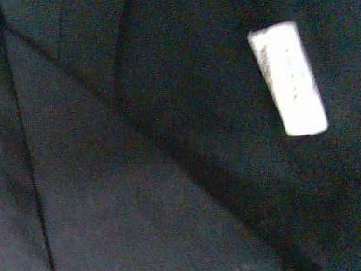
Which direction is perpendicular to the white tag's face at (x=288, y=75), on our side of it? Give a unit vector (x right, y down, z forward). [0.13, 0.04, -0.99]
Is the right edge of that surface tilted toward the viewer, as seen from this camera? no
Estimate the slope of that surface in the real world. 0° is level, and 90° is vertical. 12 degrees
